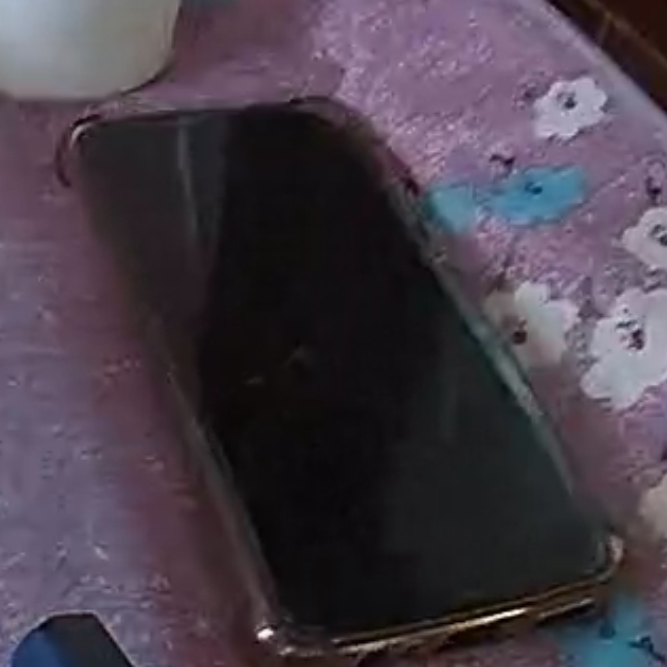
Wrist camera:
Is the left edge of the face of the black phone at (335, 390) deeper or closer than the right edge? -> Closer.
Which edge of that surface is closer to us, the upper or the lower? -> The lower edge.
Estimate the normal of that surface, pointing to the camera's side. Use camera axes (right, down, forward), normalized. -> (0.17, -0.75, -0.64)
